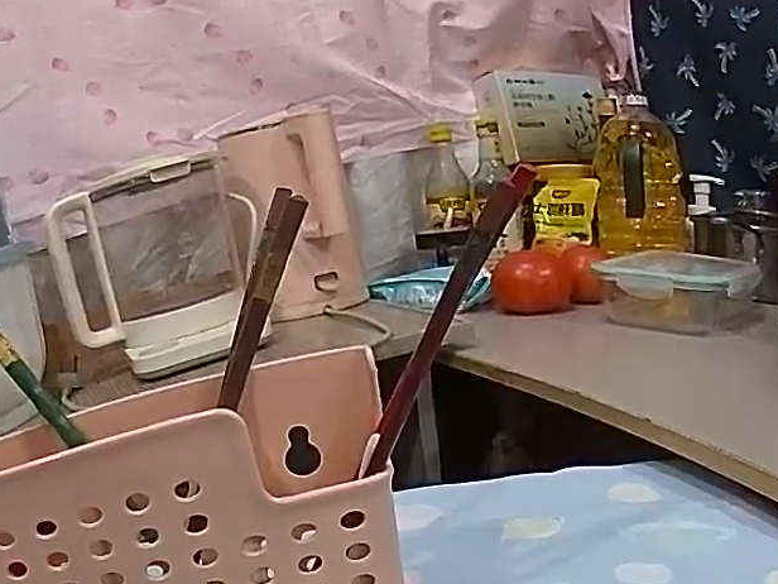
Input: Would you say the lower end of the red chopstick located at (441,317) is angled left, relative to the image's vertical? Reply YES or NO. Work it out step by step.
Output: Ends: lower (366,477); upper (523,162)
Result: YES
